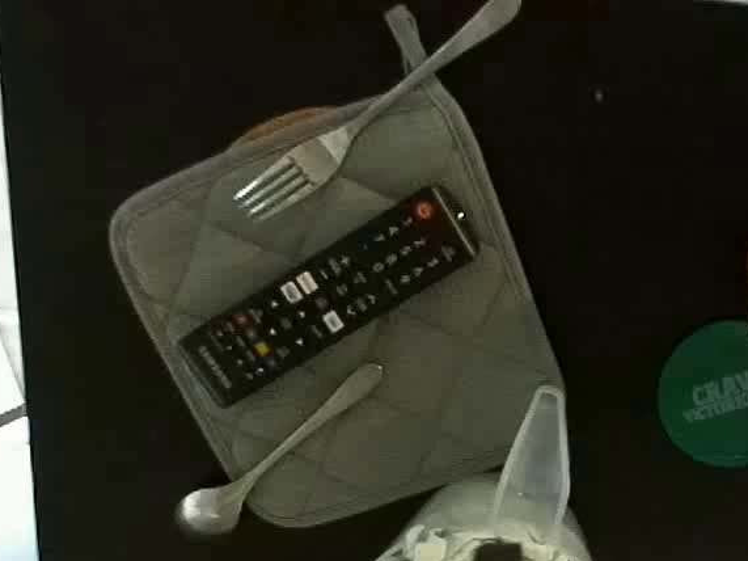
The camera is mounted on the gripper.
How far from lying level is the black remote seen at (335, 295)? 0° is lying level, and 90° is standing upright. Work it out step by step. Ends: right (465, 215); left (201, 379)
Axis, left to right (right, down, forward): (0.82, -0.52, -0.25)
Up: (-0.21, 0.14, -0.97)
Result: 0°
